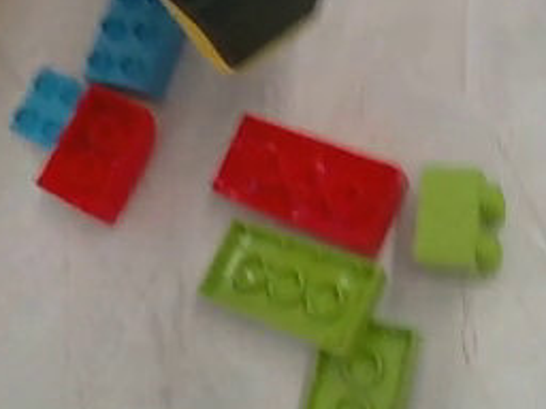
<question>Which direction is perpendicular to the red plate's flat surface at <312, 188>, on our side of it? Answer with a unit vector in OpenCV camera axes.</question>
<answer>x=-0.34, y=-0.21, z=-0.92</answer>
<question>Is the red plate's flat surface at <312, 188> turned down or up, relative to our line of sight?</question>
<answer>up</answer>
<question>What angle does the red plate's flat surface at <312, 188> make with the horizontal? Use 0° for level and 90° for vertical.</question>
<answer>3°</answer>
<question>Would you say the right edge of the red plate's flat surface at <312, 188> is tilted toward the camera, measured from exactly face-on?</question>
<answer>yes</answer>
